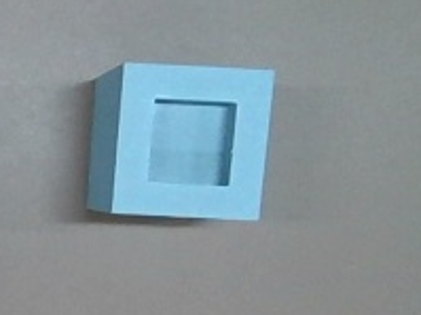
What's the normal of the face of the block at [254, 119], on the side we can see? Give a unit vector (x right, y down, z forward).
[0.34, -0.04, -0.94]

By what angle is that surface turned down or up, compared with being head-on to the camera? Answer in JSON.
{"direction": "up", "degrees": 5}

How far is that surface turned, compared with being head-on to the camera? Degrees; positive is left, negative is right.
-23

